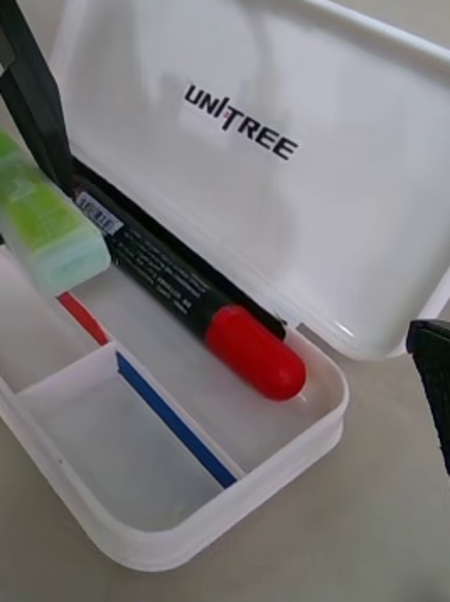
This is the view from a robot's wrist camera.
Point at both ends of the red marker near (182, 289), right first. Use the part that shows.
(297, 393) and (69, 187)
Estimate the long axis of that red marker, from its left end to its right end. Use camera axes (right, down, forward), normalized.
[0.66, 0.58, -0.48]
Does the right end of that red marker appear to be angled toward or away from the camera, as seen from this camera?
toward the camera
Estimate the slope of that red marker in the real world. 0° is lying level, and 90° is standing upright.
1°
